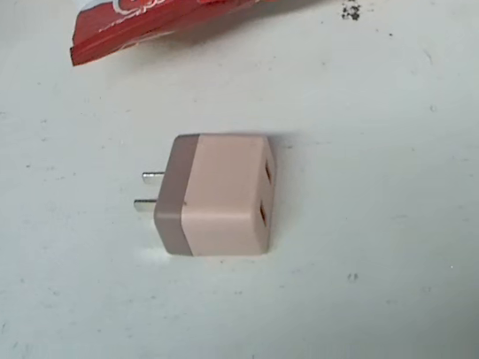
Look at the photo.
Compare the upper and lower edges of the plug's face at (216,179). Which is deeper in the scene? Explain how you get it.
Normal (right, down, forward): [-0.23, -0.57, -0.79]
Result: The upper edge

